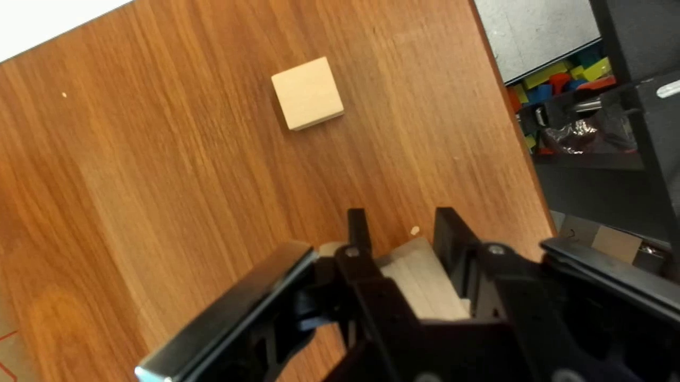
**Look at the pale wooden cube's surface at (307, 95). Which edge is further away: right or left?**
The left edge.

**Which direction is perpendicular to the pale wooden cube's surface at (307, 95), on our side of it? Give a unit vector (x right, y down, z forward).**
[-0.08, 0.11, -0.99]

